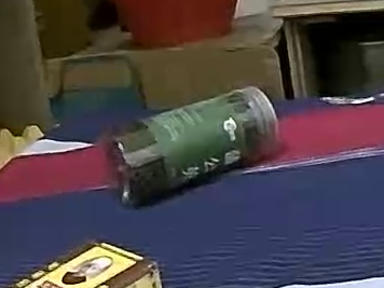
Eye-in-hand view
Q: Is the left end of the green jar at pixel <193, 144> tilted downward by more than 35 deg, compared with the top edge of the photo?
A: no
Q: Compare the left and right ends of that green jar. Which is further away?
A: right
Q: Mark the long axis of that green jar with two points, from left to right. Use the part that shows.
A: <112, 179> and <275, 109>
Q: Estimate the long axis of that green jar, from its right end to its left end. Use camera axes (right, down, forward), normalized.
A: (-0.84, 0.35, -0.42)
